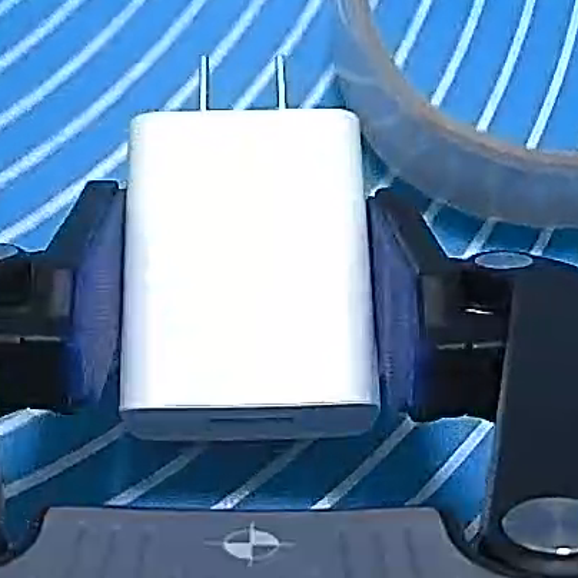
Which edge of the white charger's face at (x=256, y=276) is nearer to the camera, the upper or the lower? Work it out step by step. Normal (right, down, forward): (0.02, -0.35, -0.94)
Result: lower
